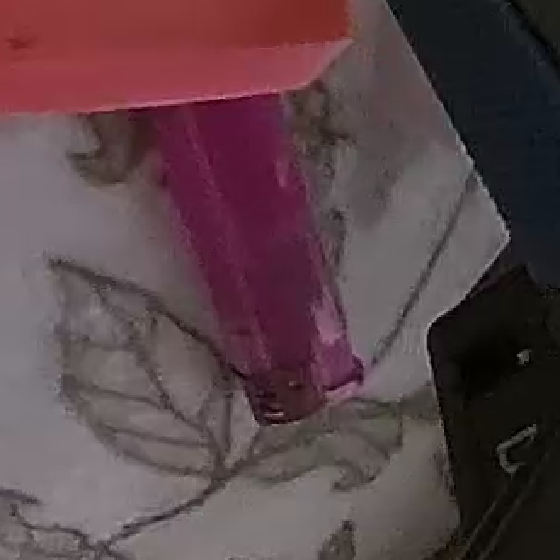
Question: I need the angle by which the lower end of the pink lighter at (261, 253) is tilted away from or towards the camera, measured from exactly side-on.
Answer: Away by 34°

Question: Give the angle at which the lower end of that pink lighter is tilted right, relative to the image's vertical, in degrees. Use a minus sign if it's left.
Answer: 17

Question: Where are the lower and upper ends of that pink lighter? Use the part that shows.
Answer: (311, 415) and (209, 89)

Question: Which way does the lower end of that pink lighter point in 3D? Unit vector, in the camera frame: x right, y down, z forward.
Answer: [0.25, 0.78, 0.57]

